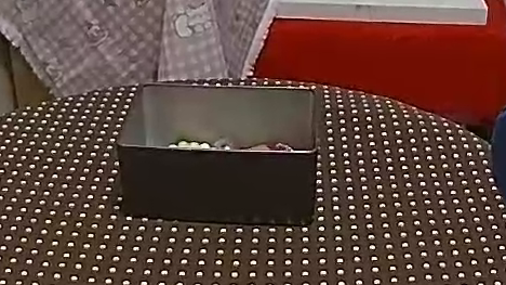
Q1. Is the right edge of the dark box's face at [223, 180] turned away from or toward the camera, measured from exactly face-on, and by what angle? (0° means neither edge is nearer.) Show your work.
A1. Normal (right, down, forward): x=-0.06, y=0.55, z=-0.83
Result: toward by 7°

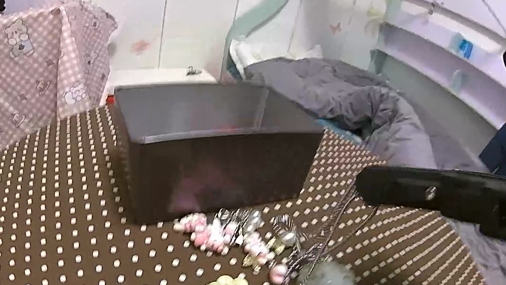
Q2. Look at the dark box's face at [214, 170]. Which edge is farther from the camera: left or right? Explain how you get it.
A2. Normal (right, down, forward): x=0.46, y=0.51, z=-0.73
Result: right

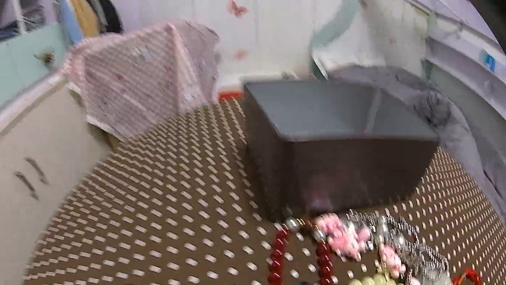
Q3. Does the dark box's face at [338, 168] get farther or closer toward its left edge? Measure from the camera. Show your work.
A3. Normal (right, down, forward): x=0.22, y=0.53, z=-0.82
Result: closer

